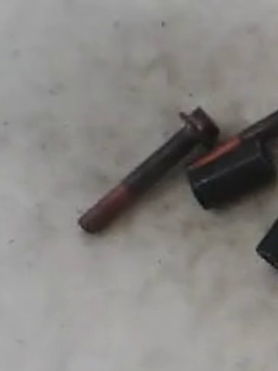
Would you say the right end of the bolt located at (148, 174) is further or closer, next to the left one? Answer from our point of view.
Closer
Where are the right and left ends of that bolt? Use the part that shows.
(210, 118) and (84, 230)
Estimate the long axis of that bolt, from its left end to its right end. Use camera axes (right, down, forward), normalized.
x=0.73, y=-0.66, z=-0.18
